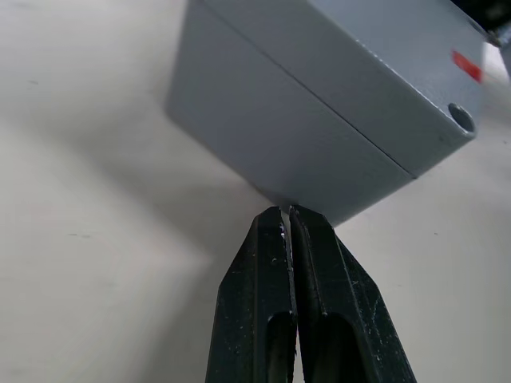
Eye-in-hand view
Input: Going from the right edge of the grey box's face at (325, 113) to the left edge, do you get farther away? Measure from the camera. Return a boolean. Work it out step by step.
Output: Normal (right, down, forward): x=-0.46, y=0.59, z=-0.67
Result: True
